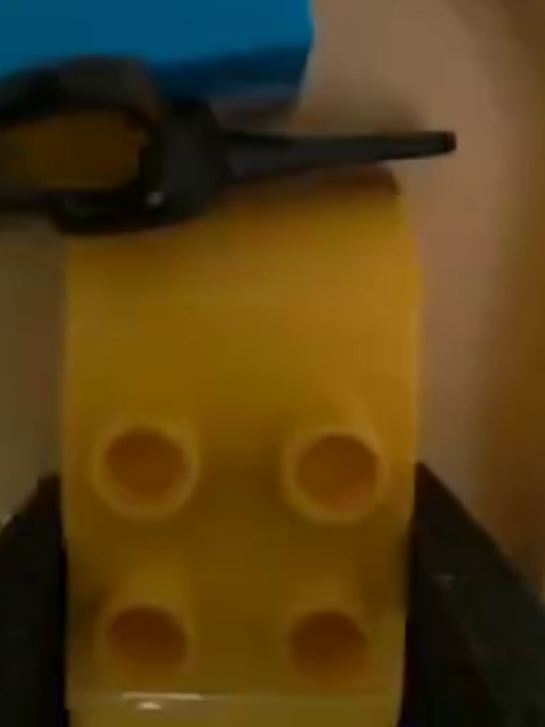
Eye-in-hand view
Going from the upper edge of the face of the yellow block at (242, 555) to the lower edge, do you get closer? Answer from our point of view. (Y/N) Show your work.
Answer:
Normal (right, down, forward): (0.05, 0.23, -0.97)
Result: N
